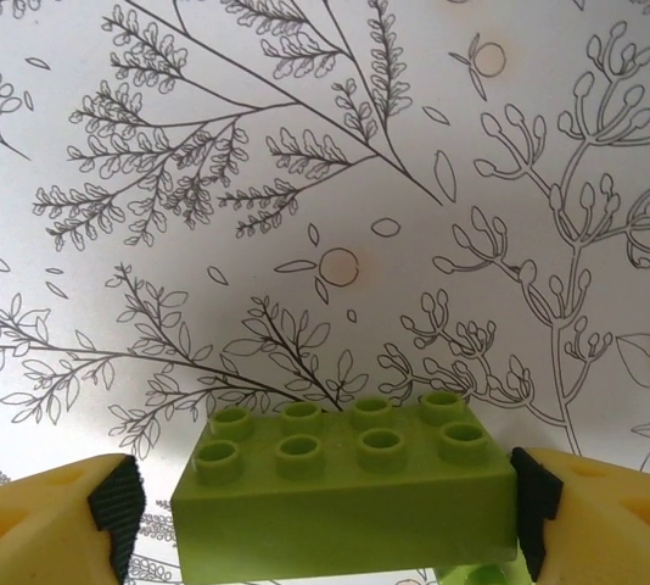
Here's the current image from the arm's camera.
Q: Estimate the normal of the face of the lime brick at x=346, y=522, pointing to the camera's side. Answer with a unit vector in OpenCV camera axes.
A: x=0.04, y=0.18, z=-0.98
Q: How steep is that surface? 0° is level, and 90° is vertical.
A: 1 deg.
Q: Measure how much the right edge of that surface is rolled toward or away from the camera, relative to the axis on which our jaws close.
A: Away by 2 deg.
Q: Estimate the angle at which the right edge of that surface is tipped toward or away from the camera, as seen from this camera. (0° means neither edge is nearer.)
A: Away by 6 deg.
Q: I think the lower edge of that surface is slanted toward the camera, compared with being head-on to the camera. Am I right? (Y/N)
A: N
